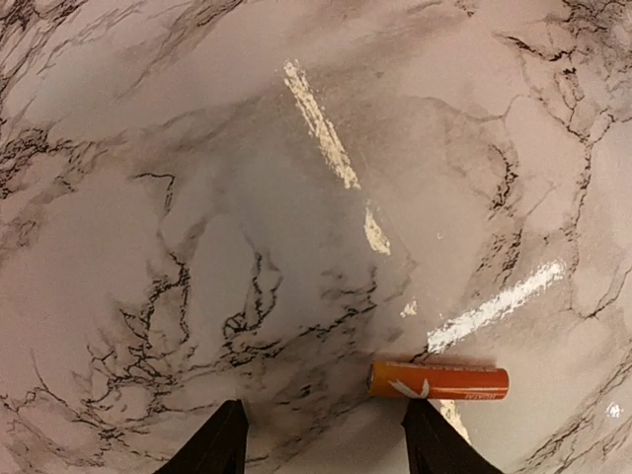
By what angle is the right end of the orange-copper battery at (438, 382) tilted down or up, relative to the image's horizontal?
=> down by 3°
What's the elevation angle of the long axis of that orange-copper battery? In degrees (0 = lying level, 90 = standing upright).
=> 1°
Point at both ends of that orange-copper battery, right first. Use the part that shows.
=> (508, 384) and (369, 377)
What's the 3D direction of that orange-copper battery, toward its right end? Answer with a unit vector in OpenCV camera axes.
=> [0.99, 0.14, -0.06]
